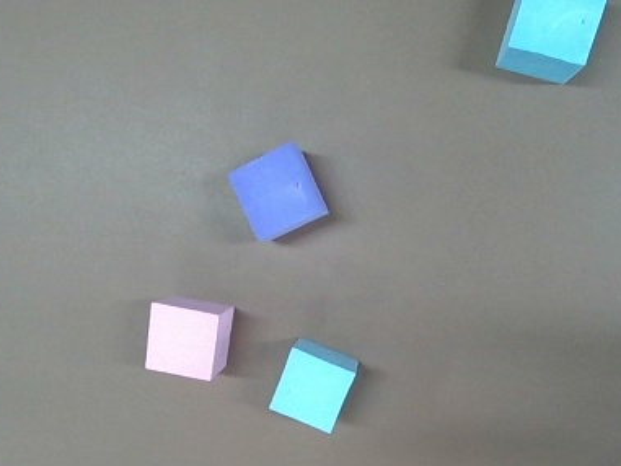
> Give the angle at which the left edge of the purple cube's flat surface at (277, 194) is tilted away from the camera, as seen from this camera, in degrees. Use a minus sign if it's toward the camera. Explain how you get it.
Normal (right, down, forward): x=-0.08, y=0.01, z=-1.00
Result: 8
